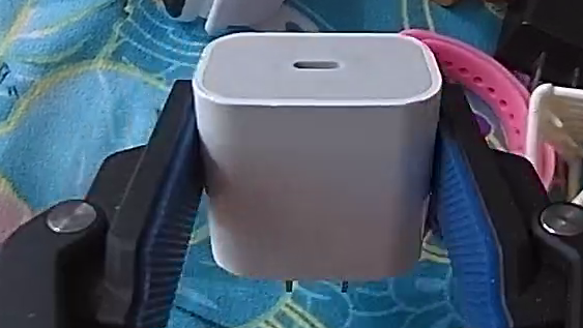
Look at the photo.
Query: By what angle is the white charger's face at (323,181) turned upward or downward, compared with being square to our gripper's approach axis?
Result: 1° down
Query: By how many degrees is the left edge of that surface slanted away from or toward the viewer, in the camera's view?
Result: 1° away
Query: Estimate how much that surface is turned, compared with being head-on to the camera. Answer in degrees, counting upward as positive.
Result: -38
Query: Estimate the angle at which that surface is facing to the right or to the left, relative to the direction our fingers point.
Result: 3° left
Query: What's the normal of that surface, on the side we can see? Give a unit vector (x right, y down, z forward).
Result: (-0.06, 0.60, -0.80)
